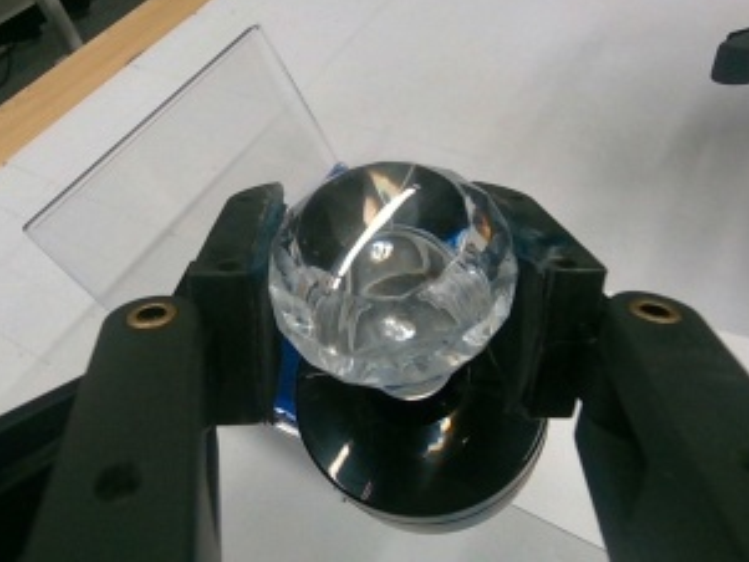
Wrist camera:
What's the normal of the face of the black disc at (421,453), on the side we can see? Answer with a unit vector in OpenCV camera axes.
x=-0.07, y=-0.43, z=-0.90
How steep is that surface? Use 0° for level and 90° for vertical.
10 degrees
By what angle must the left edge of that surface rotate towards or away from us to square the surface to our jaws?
turn it towards us by 6 degrees
